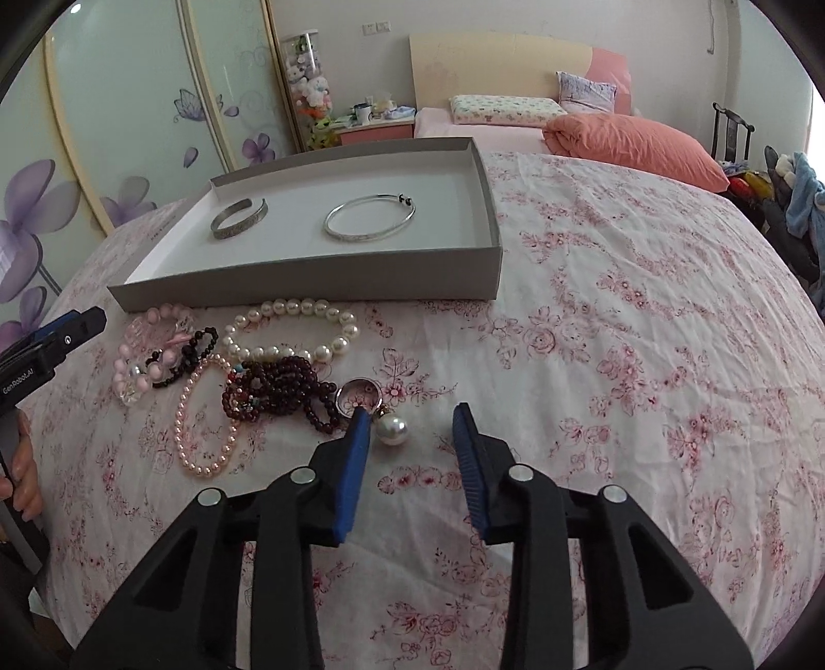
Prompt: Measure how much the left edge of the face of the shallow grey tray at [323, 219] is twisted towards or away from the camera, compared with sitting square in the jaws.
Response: Away by 6°.

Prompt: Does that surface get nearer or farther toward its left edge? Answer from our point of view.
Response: Farther.

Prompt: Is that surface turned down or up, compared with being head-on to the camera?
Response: Up.

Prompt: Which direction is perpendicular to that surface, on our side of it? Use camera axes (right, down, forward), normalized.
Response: [-0.10, -0.61, -0.79]

